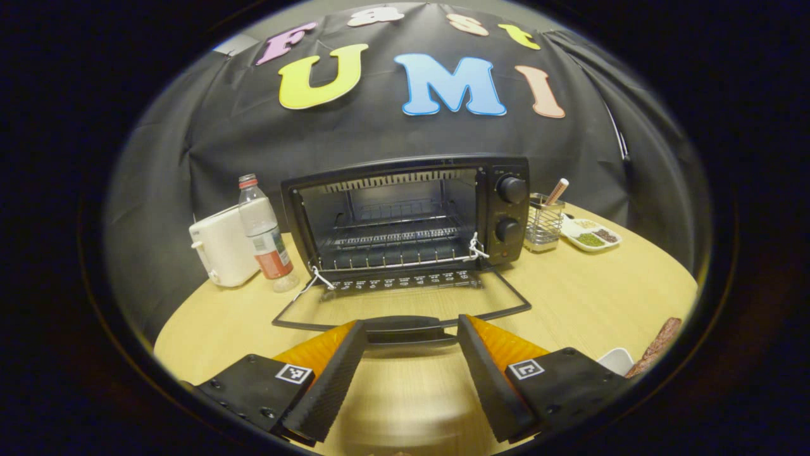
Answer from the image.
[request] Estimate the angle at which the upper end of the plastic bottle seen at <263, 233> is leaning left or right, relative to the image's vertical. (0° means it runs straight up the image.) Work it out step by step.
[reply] Ends: upper <247, 174>; lower <289, 289>
Result: 20° left
